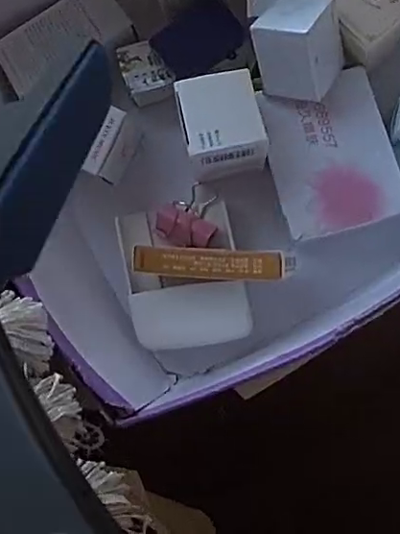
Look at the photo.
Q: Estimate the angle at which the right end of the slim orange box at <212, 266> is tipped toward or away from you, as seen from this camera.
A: 23 degrees toward me
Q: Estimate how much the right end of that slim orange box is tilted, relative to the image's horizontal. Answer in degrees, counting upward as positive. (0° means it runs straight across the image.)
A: -2
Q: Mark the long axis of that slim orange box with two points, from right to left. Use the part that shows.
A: <295, 267> and <129, 260>
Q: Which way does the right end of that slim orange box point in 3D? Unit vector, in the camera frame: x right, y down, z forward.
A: (0.92, 0.02, -0.40)
